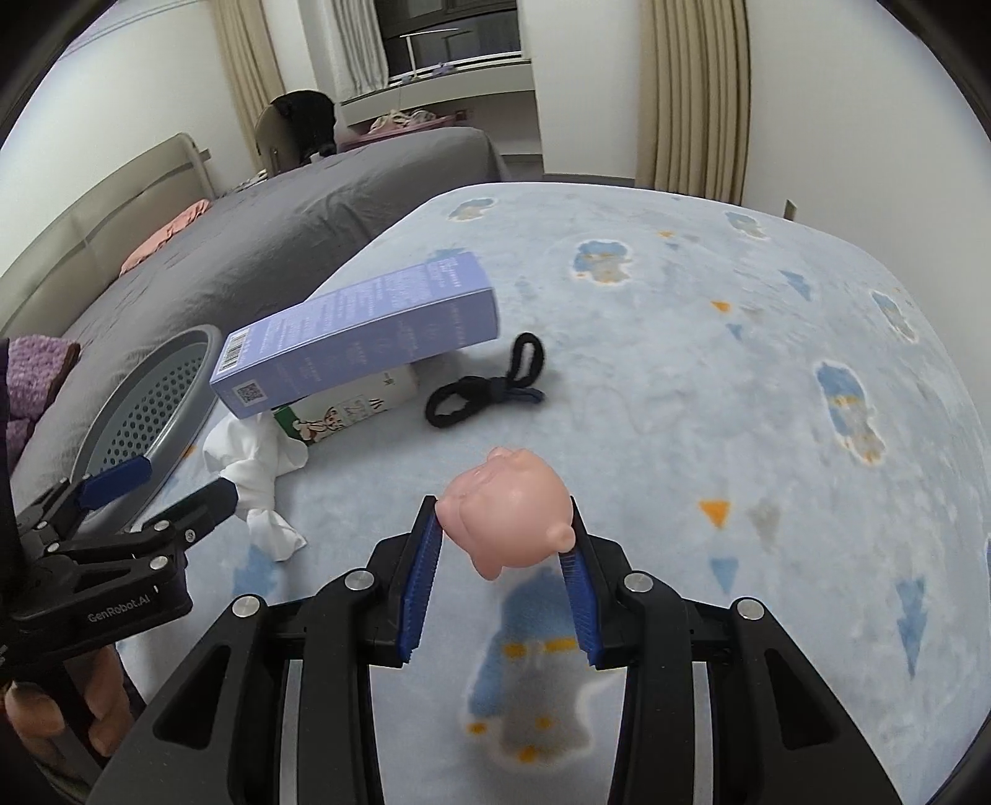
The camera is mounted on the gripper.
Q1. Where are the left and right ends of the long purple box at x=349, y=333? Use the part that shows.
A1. x=211, y=387 and x=493, y=292

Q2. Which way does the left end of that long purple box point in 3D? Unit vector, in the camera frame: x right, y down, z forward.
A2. x=-0.96, y=0.27, z=-0.09

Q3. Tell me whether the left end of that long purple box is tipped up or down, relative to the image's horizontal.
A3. down

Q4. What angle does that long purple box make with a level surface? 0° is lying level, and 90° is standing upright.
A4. 0 degrees

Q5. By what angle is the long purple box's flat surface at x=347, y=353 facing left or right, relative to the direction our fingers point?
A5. 19 degrees right

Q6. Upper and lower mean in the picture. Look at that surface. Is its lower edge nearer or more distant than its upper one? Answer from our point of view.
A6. more distant

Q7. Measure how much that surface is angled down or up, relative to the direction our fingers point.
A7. 35 degrees down

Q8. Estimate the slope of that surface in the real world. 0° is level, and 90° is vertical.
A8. 90 degrees

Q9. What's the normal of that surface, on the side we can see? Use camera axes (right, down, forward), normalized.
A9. x=0.27, y=0.70, z=-0.66

